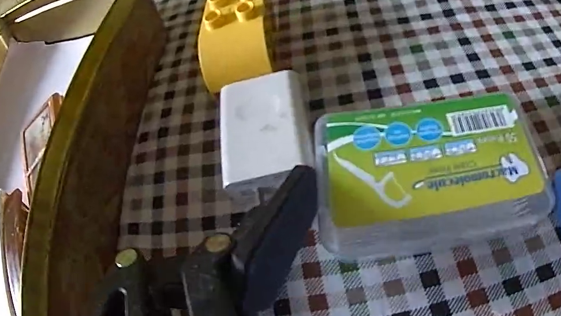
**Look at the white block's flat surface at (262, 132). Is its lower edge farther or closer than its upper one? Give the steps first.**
Normal (right, down, forward): (-0.30, -0.43, -0.85)
Result: closer

